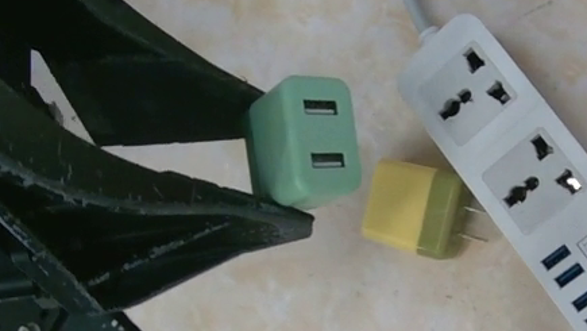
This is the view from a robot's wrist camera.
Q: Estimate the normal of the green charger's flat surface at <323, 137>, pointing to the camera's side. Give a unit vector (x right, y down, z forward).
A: [0.29, -0.21, -0.93]
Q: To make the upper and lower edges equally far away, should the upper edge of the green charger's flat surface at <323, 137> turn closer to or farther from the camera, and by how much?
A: turn it 15° closer to the camera
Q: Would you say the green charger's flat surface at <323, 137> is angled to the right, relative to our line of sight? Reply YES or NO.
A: YES
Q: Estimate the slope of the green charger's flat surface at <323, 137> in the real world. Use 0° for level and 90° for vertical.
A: 50°
